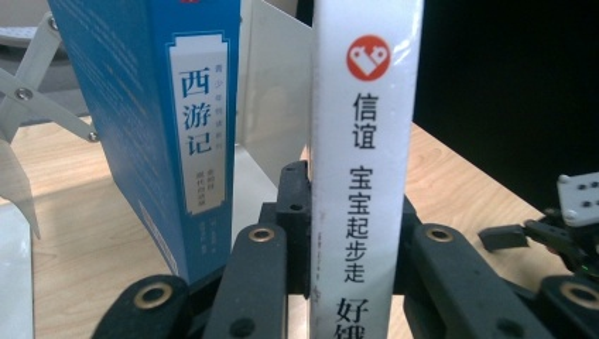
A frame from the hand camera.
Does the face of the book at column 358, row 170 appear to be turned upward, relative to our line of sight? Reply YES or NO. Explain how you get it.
Normal (right, down, forward): [-0.02, 0.24, -0.97]
Result: NO

